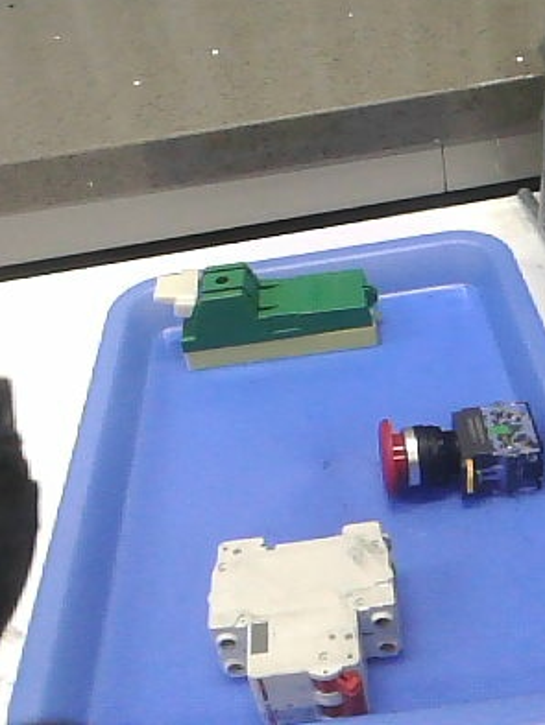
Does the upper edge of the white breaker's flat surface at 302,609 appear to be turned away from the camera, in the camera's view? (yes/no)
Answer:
yes
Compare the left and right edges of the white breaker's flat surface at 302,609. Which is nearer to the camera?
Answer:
right
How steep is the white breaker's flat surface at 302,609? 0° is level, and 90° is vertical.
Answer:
1 degree
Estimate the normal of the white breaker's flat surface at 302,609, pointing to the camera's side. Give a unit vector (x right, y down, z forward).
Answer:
x=-0.18, y=-0.75, z=-0.64
